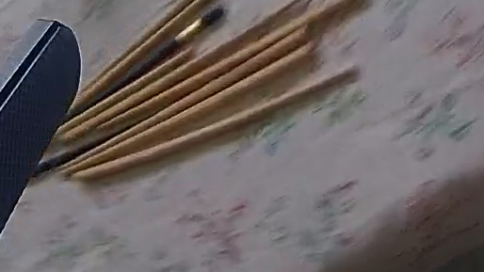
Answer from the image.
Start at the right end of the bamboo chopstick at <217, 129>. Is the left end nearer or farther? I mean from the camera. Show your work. Ends: left <76, 179>; right <355, 68>
Axis, right to left (right, down, forward): [-0.82, 0.35, 0.45]
Result: Farther.
